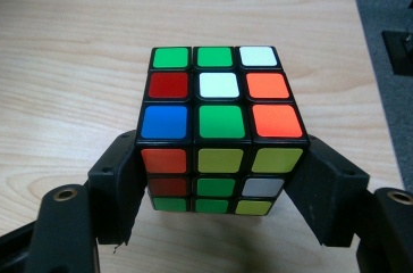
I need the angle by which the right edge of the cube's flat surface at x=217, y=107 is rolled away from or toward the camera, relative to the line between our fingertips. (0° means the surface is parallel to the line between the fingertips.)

2° toward the camera

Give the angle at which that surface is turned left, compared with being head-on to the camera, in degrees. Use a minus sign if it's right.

-5

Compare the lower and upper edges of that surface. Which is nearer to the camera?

the lower edge

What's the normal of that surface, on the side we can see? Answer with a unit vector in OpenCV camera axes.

x=0.03, y=-0.55, z=-0.84

